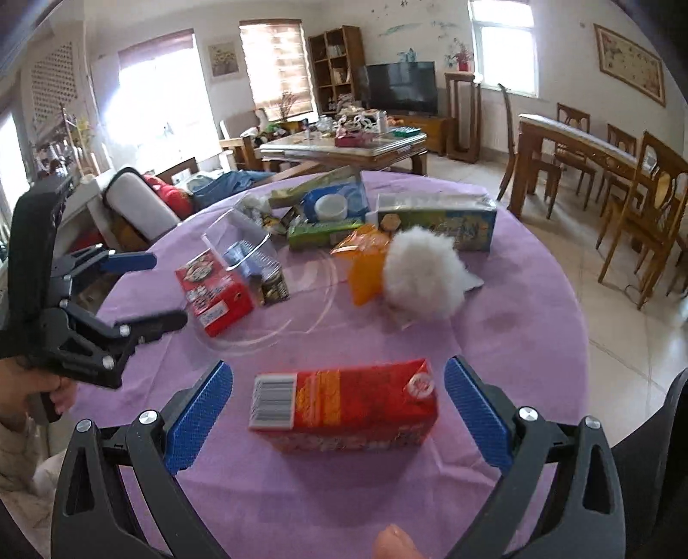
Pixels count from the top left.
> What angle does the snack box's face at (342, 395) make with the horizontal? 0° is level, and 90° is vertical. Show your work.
Normal (right, down, forward): (-0.12, -0.65, -0.75)
Up: (-0.14, -0.75, -0.64)
Result: 9°
